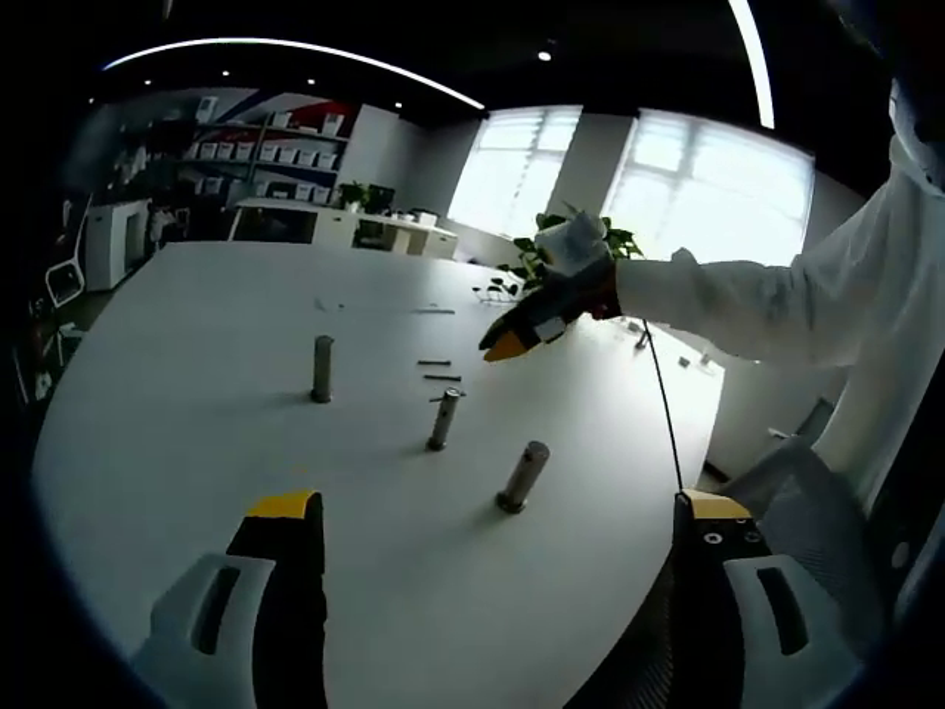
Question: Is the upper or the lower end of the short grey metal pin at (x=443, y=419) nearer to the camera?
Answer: upper

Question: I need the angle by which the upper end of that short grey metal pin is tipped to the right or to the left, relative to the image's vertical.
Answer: right by 17 deg

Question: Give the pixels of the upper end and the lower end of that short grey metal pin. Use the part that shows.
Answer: (x=453, y=387) and (x=433, y=451)

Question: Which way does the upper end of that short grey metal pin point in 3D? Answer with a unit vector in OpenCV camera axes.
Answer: [0.29, -0.86, -0.41]

